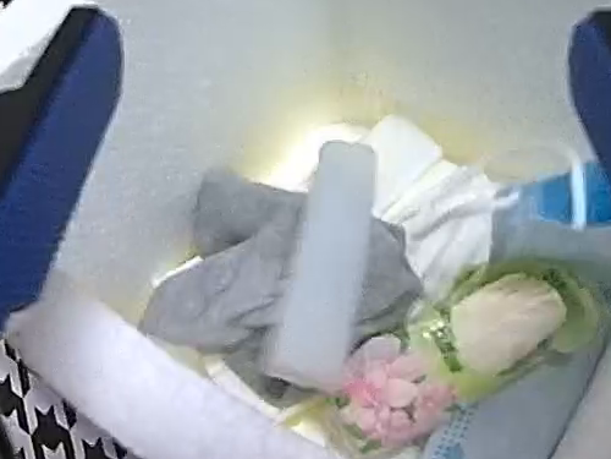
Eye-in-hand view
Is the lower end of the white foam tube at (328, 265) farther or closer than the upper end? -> Closer.
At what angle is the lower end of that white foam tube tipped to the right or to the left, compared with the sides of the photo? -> To the left by 12 degrees.
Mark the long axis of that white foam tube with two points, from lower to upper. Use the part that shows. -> (301, 387) and (354, 141)
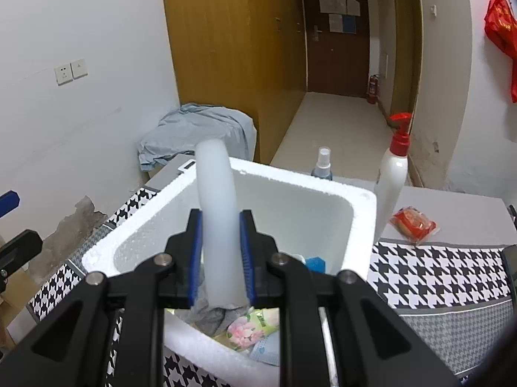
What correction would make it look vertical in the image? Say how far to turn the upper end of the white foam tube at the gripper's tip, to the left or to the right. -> Turn it to the right by 5 degrees.
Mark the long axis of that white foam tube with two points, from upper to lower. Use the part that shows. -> (213, 139) and (227, 308)
